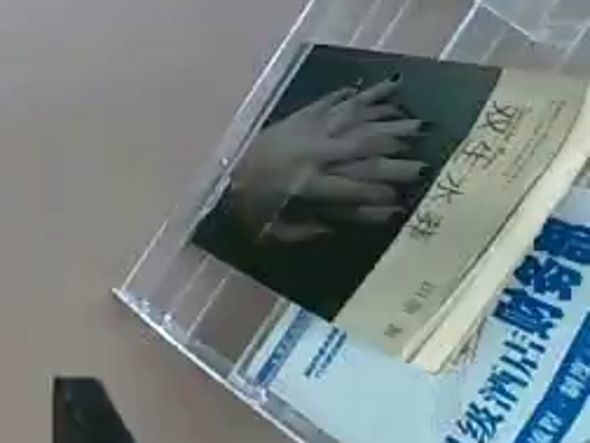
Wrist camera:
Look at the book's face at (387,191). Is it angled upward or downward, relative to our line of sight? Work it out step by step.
Normal (right, down, forward): (-0.65, -0.47, -0.60)
Result: upward
